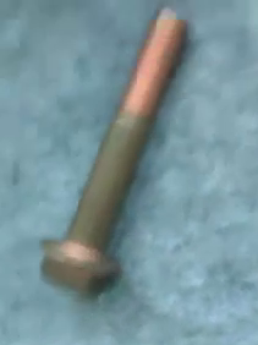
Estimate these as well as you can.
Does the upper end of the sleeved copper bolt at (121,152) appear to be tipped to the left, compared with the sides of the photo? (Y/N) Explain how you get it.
Ends: upper (175,12); lower (69,289)
Result: N
